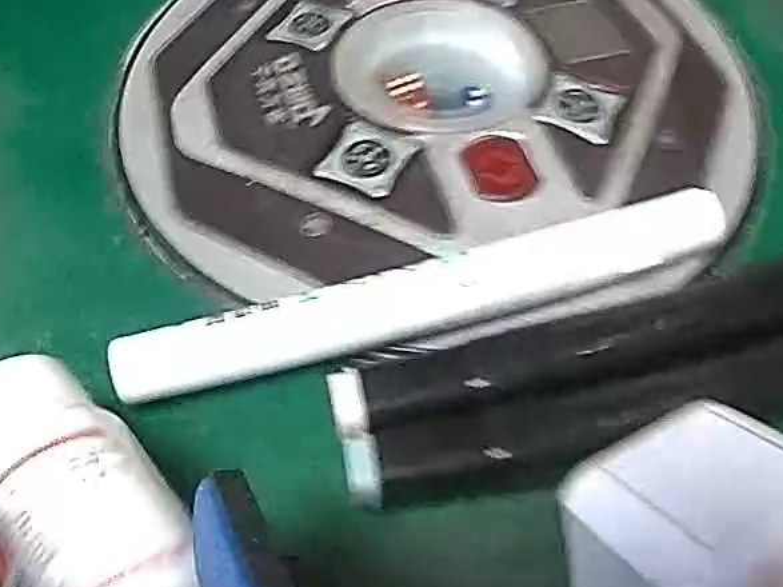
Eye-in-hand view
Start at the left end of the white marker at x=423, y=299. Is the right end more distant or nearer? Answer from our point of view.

More distant

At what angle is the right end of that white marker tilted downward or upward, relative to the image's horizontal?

15° up

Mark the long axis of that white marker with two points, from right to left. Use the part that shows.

x=726, y=210 and x=110, y=378

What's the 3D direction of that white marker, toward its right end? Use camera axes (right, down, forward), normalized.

(0.96, -0.25, 0.16)

